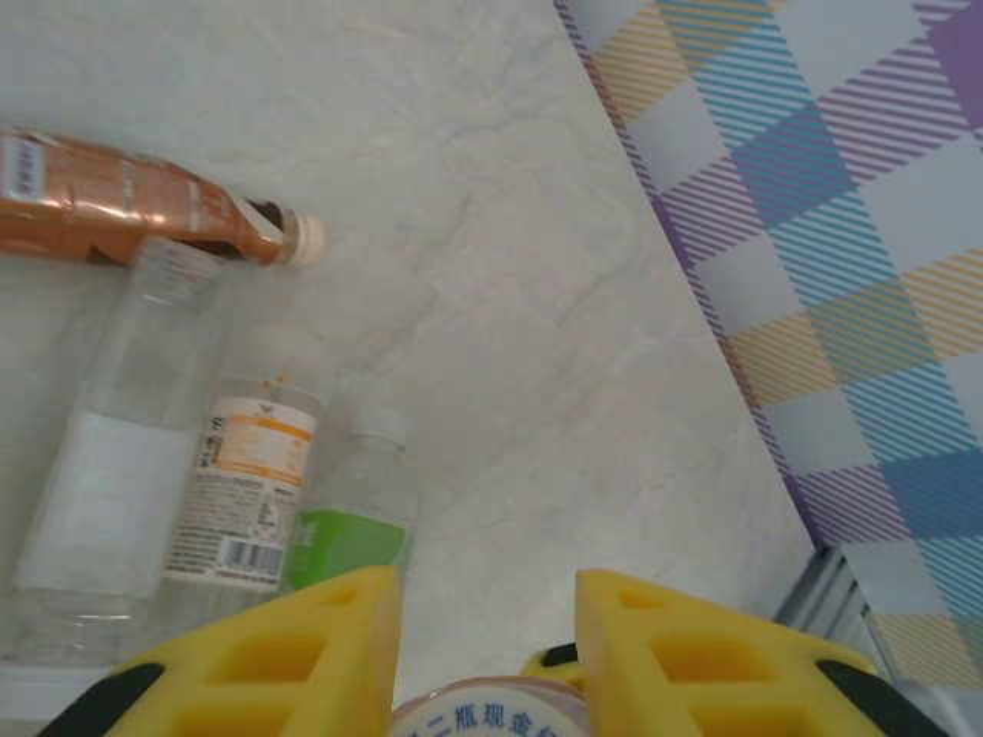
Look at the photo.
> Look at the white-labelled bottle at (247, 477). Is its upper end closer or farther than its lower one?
farther
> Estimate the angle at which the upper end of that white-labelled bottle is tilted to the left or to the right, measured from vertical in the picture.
right by 13 deg
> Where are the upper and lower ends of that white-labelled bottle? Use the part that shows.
(282, 324) and (209, 649)
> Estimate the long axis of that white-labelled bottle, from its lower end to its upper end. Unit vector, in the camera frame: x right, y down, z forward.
(0.07, -0.92, 0.39)
